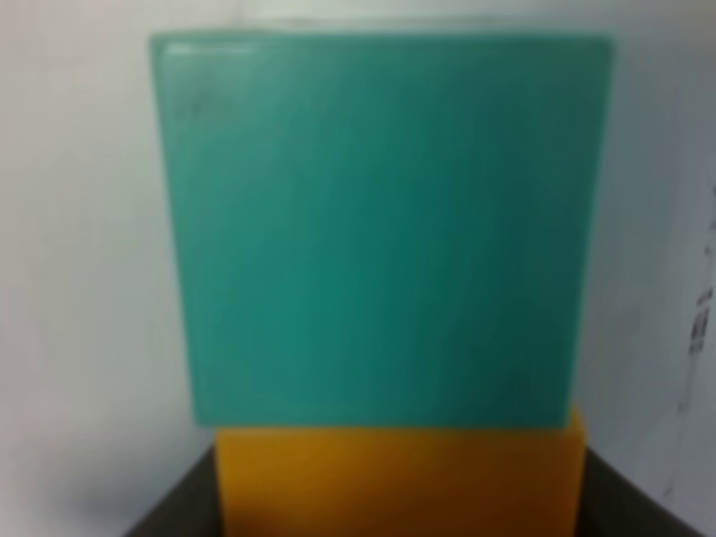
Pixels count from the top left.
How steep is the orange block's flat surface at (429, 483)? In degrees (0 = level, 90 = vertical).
4 deg

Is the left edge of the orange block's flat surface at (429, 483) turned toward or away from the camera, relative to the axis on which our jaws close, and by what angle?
Away from the camera by 2 deg

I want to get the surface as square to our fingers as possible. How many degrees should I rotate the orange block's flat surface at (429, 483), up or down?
Turn it down by 4 deg

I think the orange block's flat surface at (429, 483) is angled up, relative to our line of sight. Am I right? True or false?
False

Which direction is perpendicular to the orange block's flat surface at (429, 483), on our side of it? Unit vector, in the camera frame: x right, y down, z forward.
x=0.00, y=0.32, z=-0.95

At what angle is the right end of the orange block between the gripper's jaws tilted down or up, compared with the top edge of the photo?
Down by 1 deg

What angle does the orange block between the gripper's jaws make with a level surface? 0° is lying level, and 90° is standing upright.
1 deg

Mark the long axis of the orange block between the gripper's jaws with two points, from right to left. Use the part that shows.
(590, 486) and (213, 479)

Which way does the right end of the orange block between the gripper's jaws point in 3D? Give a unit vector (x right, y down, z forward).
x=1.00, y=0.02, z=-0.01

